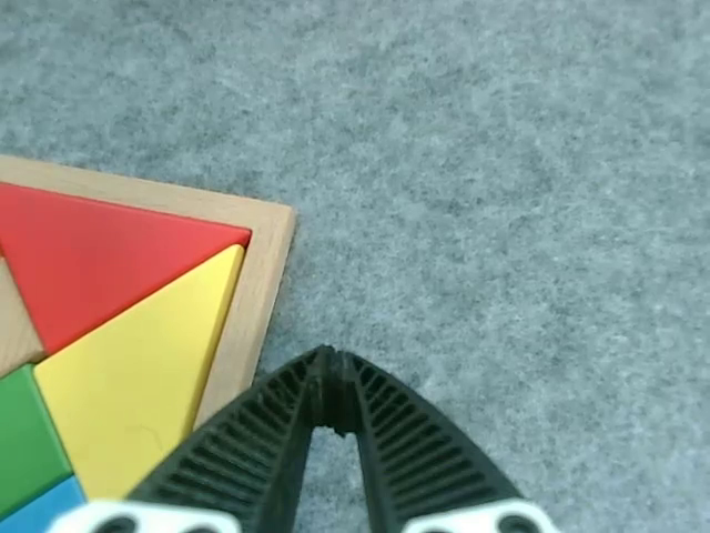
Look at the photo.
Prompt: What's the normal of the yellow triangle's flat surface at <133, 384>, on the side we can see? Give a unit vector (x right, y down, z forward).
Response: [-0.09, -0.27, -0.96]

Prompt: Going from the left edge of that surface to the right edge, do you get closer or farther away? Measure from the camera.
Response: closer

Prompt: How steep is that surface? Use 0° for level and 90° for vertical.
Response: 1°

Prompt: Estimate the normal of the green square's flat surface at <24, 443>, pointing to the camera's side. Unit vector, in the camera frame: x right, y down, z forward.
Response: [-0.08, -0.29, -0.95]

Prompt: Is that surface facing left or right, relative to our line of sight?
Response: left

